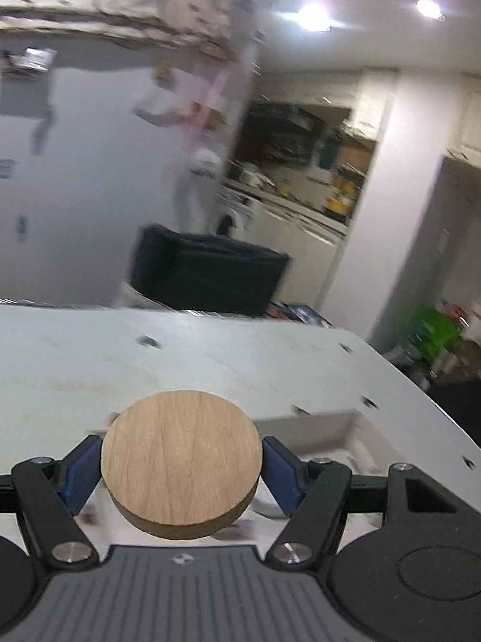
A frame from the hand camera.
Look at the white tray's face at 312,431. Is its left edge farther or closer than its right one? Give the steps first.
Normal (right, down, forward): x=0.51, y=0.31, z=-0.80
Result: Closer.
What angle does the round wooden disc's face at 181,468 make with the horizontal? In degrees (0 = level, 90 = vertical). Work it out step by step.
Normal (right, down, forward): x=0.08, y=-0.78, z=-0.62
Up: x=0.33, y=-0.87, z=-0.37
Result: 21 degrees.
